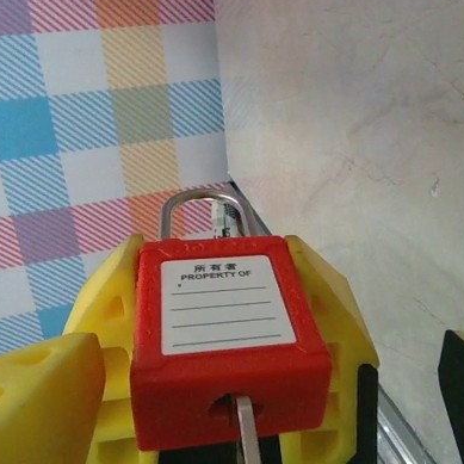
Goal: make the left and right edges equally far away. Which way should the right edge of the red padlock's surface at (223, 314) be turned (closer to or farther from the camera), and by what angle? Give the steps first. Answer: Normal (right, down, forward): x=0.03, y=-0.84, z=-0.55
Result: Turn it 1 degree closer to the camera
